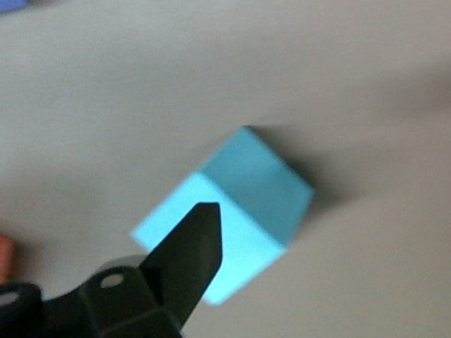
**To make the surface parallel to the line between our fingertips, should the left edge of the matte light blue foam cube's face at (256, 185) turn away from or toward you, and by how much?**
Turn it away from me by 46°.

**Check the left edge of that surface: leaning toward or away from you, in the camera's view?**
Toward.

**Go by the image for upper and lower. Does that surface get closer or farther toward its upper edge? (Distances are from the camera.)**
Farther.

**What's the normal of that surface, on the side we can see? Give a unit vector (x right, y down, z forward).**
x=0.56, y=-0.56, z=-0.61

